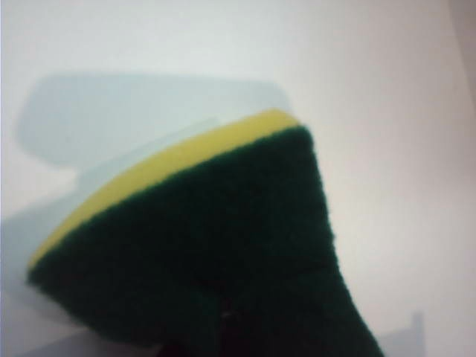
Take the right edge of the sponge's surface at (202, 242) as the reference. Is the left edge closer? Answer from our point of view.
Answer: yes
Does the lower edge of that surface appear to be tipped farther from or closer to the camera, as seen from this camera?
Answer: farther
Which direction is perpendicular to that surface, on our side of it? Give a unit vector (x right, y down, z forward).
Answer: [0.29, 0.07, -0.95]
